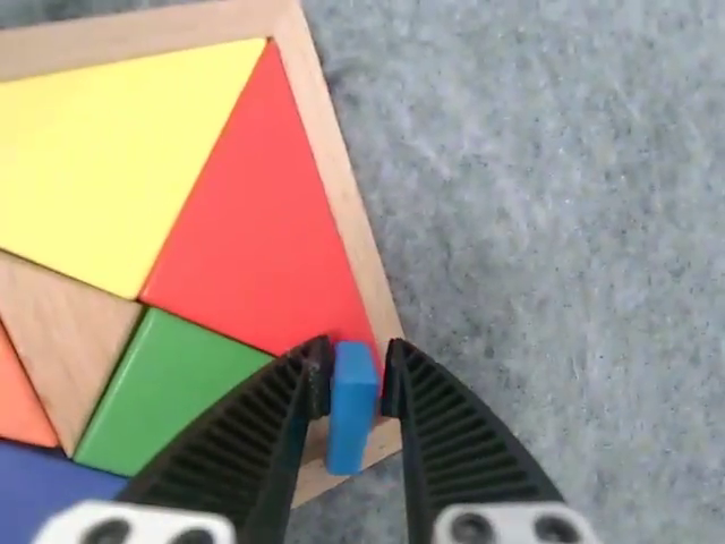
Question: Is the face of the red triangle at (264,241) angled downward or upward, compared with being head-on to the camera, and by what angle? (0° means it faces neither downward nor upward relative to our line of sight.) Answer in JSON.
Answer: {"direction": "up", "degrees": 3}

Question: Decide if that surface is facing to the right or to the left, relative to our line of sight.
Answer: Right.

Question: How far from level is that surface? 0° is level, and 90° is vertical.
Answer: 3°.

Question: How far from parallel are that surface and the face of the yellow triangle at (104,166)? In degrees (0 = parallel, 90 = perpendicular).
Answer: 2°.

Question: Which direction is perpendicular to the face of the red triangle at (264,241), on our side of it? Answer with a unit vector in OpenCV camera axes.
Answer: (0.43, 0.00, -0.90)

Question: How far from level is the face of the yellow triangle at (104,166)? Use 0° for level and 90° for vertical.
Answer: 3°.

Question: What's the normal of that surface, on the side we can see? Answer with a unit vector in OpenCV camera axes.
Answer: (0.42, -0.02, -0.91)

